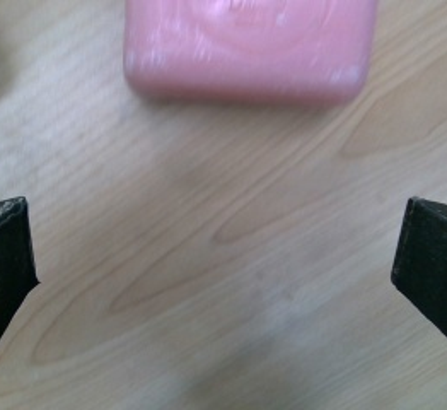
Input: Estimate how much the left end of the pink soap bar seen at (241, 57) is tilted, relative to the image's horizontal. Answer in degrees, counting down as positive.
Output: 1
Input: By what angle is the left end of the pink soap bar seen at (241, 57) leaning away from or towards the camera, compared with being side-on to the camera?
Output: towards by 9°
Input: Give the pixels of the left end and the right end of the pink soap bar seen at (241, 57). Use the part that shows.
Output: (124, 58) and (369, 56)
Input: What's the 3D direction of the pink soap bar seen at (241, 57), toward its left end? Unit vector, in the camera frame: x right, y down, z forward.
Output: [-0.99, 0.00, -0.10]
